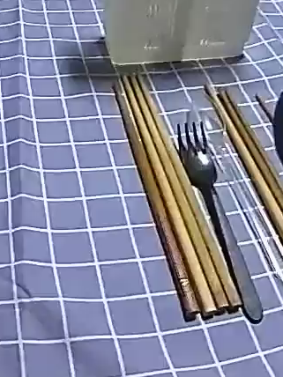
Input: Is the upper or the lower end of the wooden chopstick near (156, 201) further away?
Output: upper
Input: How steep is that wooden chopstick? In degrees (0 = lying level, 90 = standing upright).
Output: 0 degrees
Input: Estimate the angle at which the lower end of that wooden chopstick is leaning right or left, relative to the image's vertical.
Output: right by 18 degrees
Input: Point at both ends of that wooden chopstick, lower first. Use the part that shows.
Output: (194, 318) and (116, 82)
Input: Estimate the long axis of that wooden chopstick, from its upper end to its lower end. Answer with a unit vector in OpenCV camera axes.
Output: [0.24, 0.76, -0.60]
